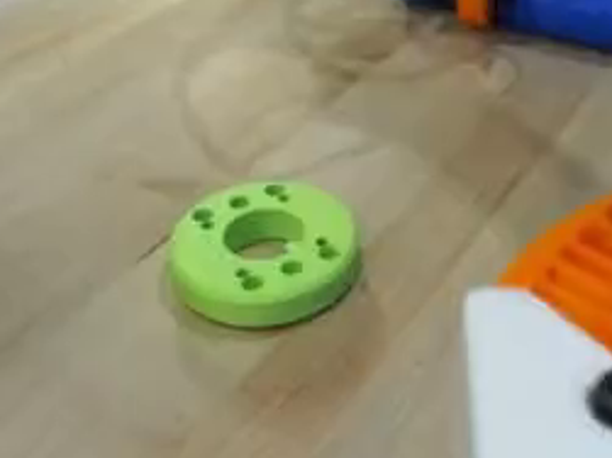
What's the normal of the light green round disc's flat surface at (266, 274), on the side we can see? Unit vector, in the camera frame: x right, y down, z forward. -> [-0.07, -0.77, -0.63]
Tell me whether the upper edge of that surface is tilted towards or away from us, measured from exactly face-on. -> away
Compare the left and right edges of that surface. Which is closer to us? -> right
